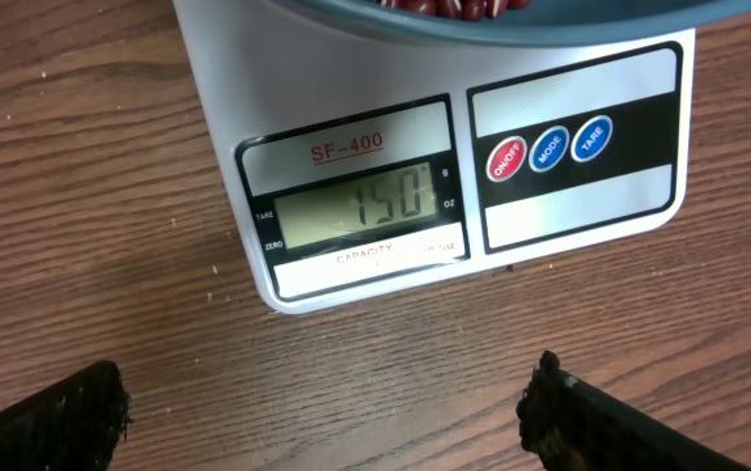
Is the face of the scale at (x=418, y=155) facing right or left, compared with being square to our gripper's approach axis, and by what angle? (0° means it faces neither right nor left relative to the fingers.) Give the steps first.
Normal (right, down, forward): x=0.16, y=0.30, z=-0.94
Fingers: x=-0.08, y=-0.44, z=0.90
Result: Right by 4 deg
